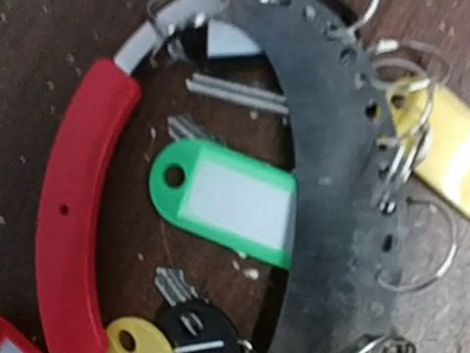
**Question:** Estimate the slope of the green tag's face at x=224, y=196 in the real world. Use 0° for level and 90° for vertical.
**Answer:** 7 degrees

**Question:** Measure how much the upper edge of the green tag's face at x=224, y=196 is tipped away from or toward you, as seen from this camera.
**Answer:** away from me by 1 degree

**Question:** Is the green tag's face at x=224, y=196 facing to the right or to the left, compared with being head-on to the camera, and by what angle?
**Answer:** to the left by 12 degrees

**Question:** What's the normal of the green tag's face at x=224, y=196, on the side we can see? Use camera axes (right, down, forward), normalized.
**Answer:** [-0.19, -0.05, -0.98]

